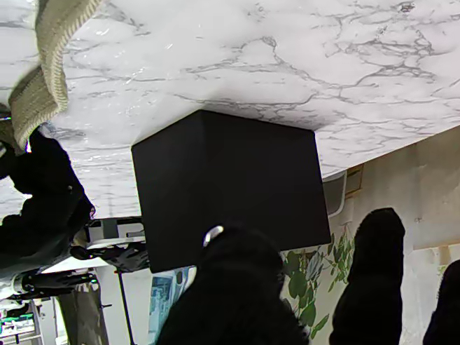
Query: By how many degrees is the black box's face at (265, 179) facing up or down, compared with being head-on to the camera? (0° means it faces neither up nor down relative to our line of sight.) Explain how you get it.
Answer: Normal (right, down, forward): [0.50, -0.20, -0.84]
Result: Up by 13°
